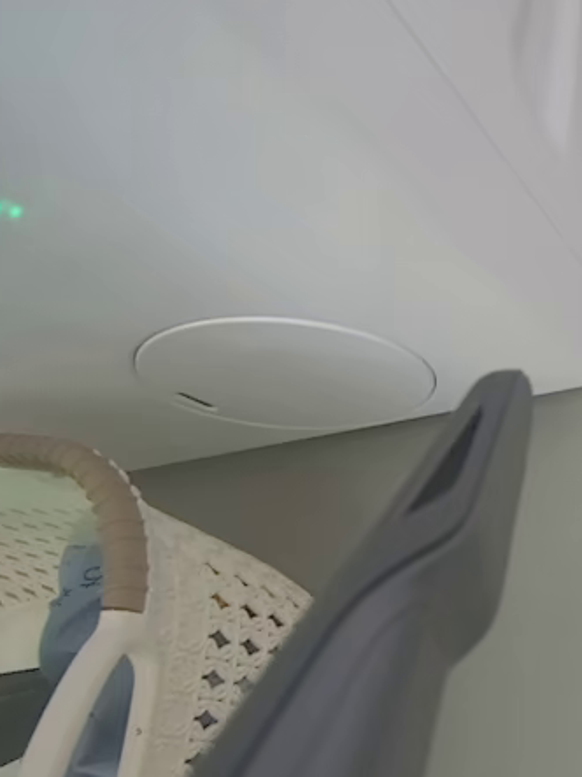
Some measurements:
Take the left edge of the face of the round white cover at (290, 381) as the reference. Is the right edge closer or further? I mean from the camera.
closer

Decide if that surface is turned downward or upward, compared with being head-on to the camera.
downward

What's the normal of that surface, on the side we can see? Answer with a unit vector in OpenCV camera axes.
[-0.12, 0.90, -0.41]

